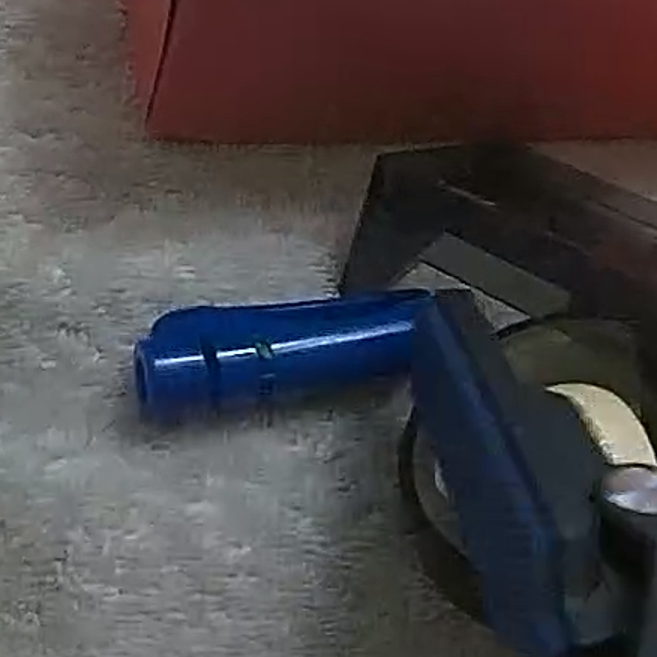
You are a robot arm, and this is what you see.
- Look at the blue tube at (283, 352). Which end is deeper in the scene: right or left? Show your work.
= Ends: left (131, 372); right (434, 326)
Axis, right to left (right, down, forward): x=-0.94, y=0.14, z=-0.30
Result: Right
